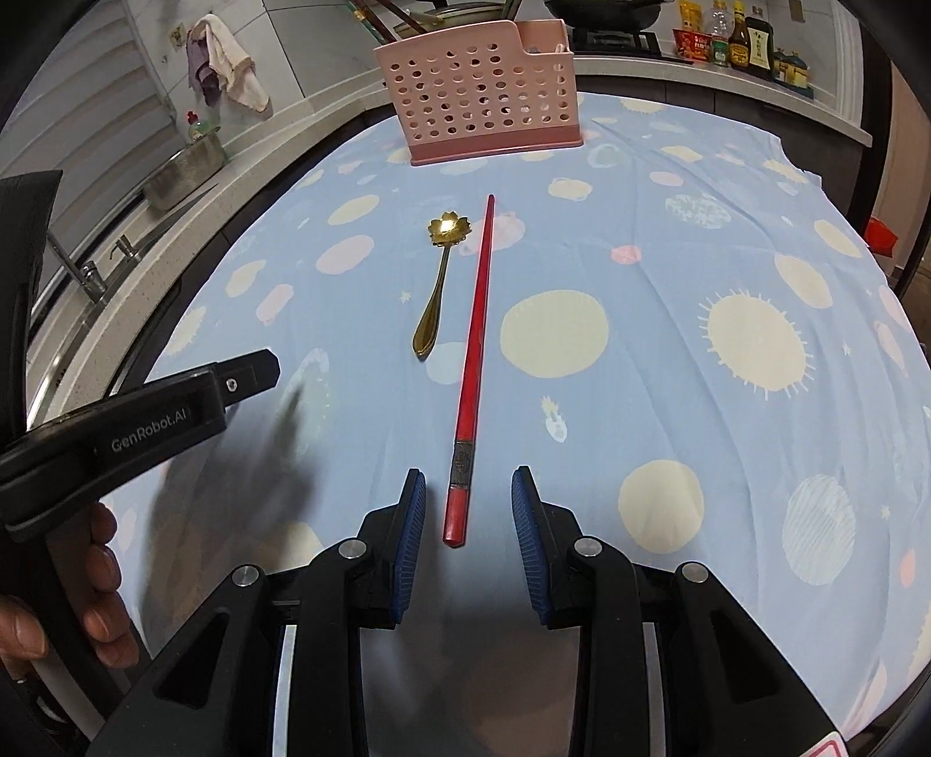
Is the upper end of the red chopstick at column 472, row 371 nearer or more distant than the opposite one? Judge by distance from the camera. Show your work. Ends: upper column 491, row 195; lower column 453, row 547
Axis, lower to upper (right, down, forward): x=0.10, y=-0.82, z=0.56
Result: More distant.
